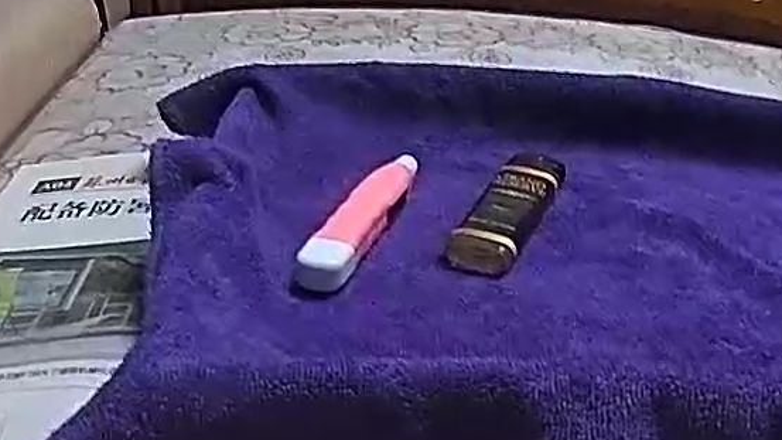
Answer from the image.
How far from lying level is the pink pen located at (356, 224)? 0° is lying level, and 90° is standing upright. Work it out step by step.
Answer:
Ends: upper (409, 155); lower (305, 294)
Axis, lower to upper (right, down, forward): [0.32, -0.47, 0.82]
Up: [0.02, -0.87, -0.48]
Result: 1 degree
